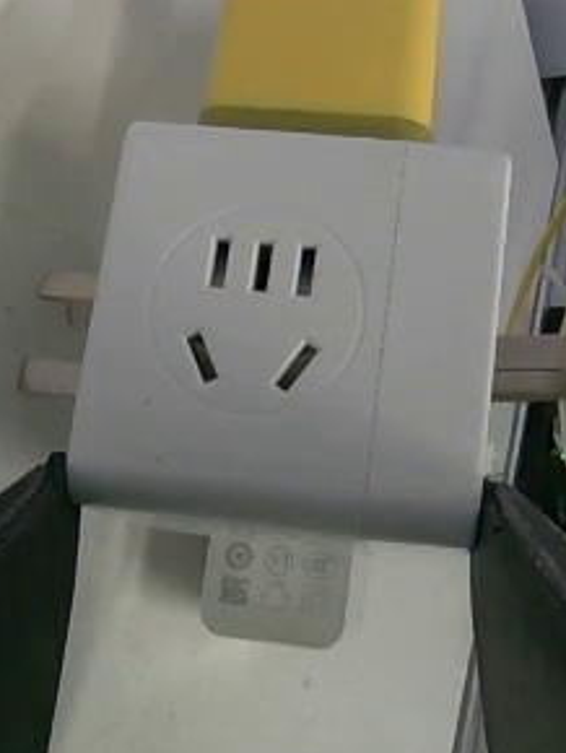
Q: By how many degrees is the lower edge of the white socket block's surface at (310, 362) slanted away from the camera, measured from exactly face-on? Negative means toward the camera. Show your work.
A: Normal (right, down, forward): [-0.03, -0.31, -0.95]
Result: -19
